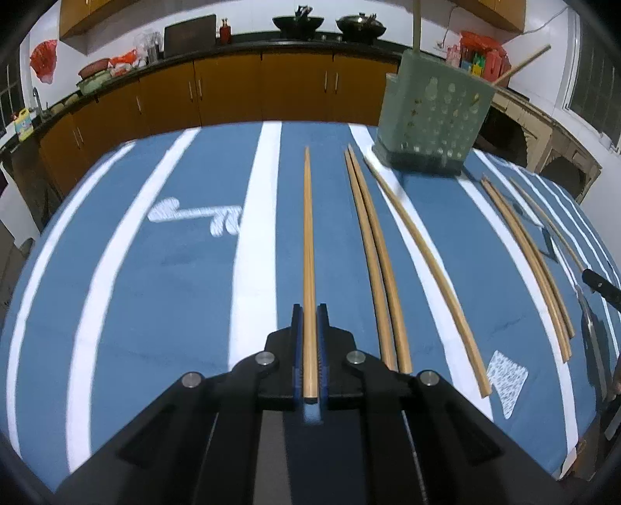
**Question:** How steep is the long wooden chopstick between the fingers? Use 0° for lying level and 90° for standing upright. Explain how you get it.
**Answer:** Ends: upper 306,146; lower 312,402
Axis, lower to upper (right, down, forward): [-0.02, -0.71, 0.71]
Up: [0.06, -0.63, -0.77]
Result: 6 degrees

